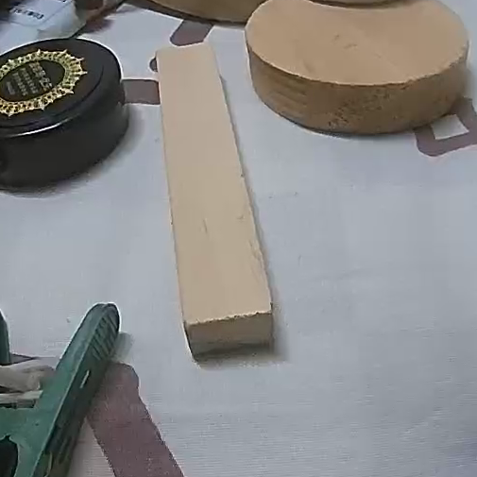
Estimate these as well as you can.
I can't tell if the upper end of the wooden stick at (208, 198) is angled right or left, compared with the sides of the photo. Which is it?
left
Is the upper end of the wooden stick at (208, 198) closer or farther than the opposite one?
farther
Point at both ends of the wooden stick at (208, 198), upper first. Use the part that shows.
(183, 41) and (234, 355)
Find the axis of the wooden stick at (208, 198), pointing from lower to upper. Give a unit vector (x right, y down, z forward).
[-0.15, -0.75, 0.64]
